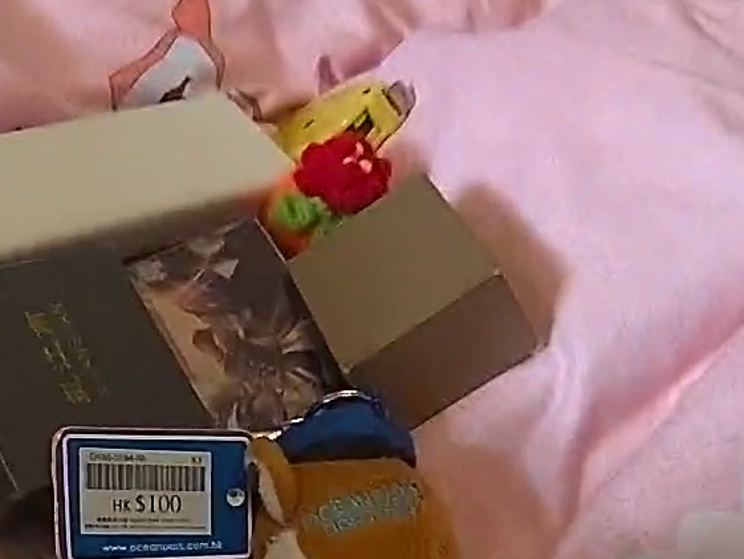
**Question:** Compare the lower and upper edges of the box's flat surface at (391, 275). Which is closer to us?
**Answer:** Lower.

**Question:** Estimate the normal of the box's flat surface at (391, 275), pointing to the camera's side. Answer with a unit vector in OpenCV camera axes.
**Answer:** x=-0.40, y=-0.56, z=-0.72

